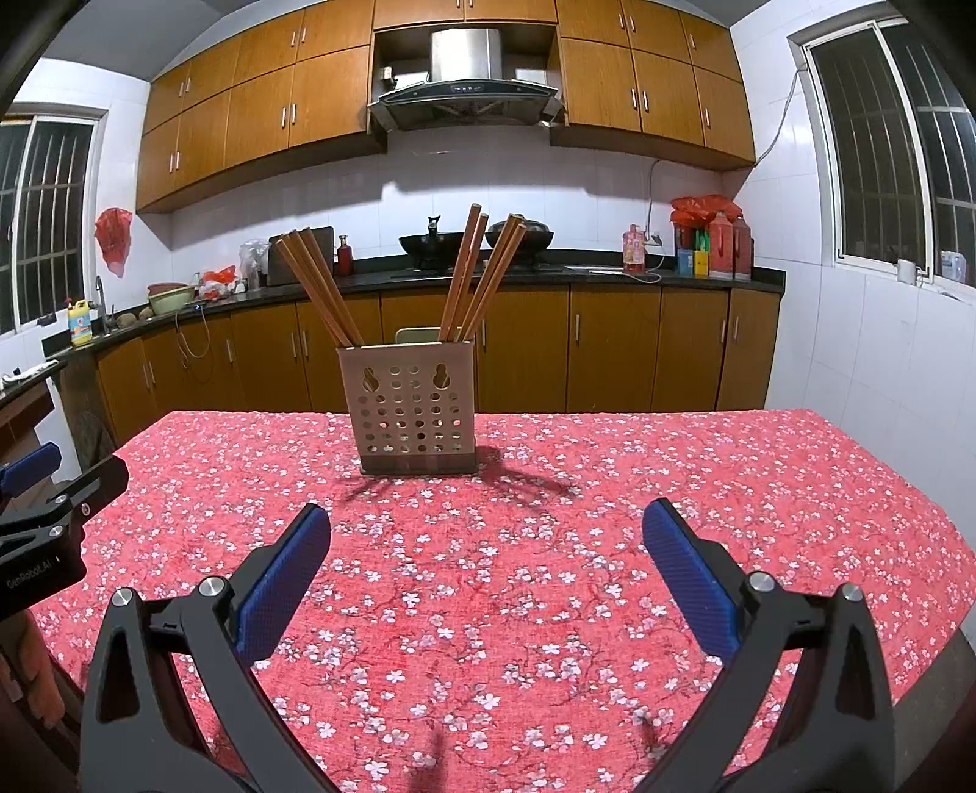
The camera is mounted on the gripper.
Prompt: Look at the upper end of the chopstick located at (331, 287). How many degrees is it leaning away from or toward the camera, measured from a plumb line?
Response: toward by 11°

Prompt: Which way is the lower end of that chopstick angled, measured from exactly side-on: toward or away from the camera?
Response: away

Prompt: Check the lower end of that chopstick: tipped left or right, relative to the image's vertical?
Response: right

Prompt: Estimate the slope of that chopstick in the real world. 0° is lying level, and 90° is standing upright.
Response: 68°

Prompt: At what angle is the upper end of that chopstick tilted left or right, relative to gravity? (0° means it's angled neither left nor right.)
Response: left by 20°

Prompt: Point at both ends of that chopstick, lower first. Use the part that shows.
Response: (359, 347) and (305, 228)

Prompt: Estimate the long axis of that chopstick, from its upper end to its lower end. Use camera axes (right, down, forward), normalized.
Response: x=0.24, y=0.75, z=0.61

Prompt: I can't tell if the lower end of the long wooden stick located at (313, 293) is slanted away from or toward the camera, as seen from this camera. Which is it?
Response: away

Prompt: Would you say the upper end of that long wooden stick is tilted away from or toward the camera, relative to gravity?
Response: toward

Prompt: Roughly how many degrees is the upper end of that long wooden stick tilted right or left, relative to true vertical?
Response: left by 26°

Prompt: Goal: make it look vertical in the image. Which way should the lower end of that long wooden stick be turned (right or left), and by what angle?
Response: turn it left by 32°

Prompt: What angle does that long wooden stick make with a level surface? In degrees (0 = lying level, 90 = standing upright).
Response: 62°

